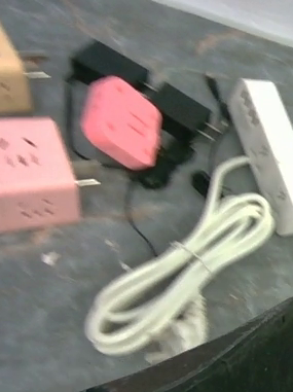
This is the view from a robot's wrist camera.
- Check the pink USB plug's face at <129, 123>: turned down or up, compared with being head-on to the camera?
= Up
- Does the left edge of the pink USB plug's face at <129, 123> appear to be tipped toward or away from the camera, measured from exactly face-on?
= Toward
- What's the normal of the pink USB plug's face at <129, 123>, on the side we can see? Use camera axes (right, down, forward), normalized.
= x=0.73, y=-0.26, z=-0.64
